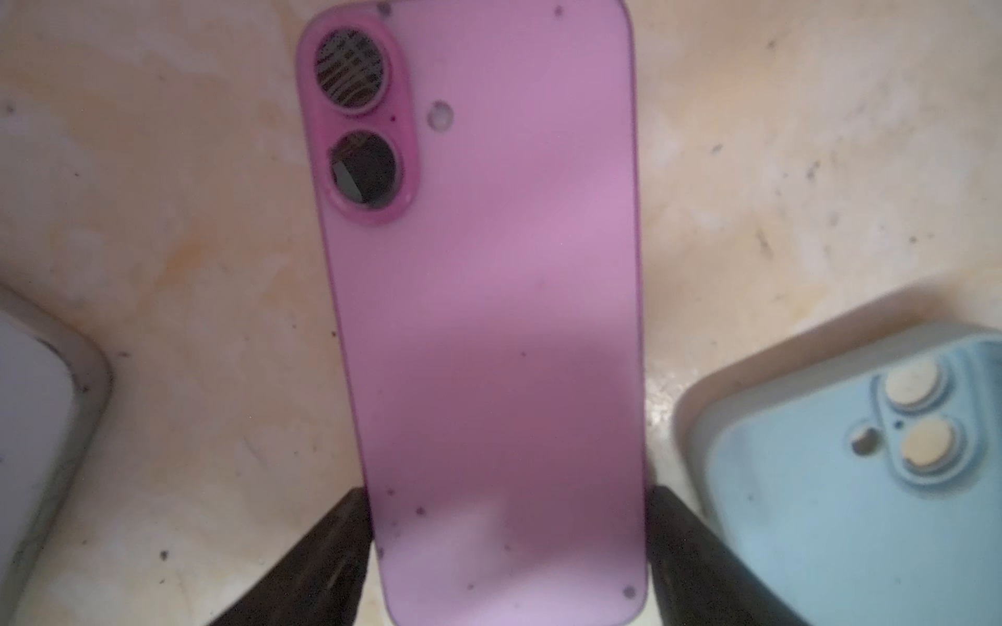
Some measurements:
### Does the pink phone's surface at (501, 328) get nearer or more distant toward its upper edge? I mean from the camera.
nearer

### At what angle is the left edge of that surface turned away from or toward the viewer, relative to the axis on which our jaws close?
away by 1 degree

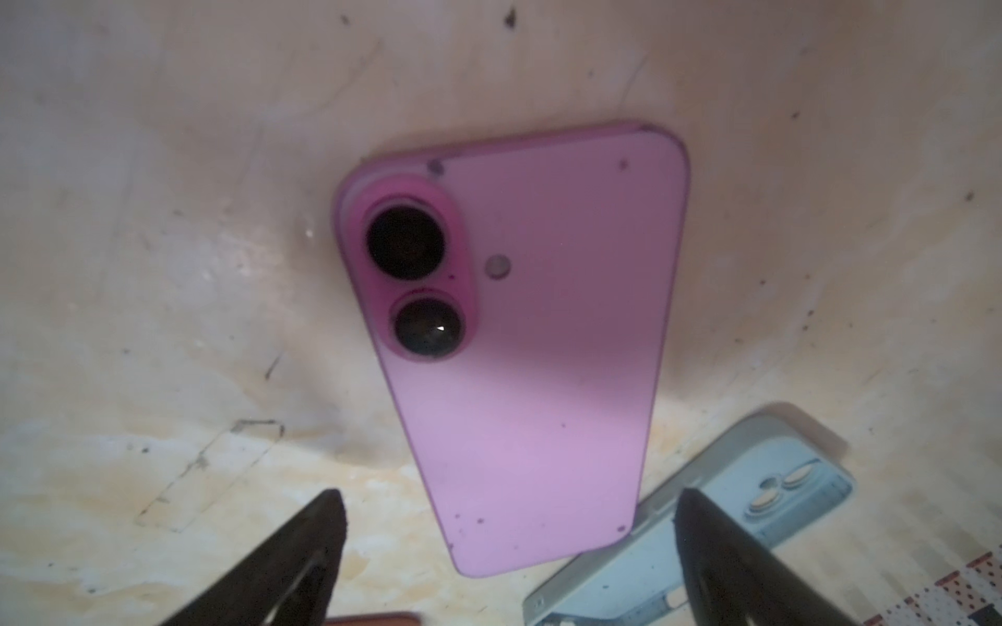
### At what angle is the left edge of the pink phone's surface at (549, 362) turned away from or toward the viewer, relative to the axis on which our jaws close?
toward by 10 degrees

